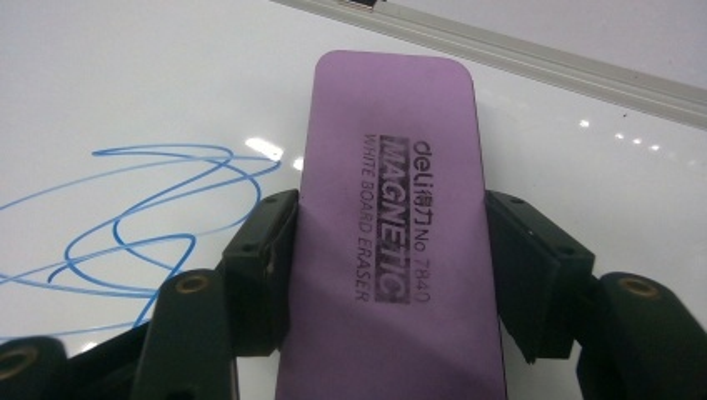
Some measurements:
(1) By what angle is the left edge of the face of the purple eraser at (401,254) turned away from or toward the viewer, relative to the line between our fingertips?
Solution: 4 deg away from the viewer.
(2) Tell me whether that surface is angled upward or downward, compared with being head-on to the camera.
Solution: Upward.
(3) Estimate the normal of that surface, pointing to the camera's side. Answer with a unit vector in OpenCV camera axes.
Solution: x=-0.05, y=-0.36, z=-0.93
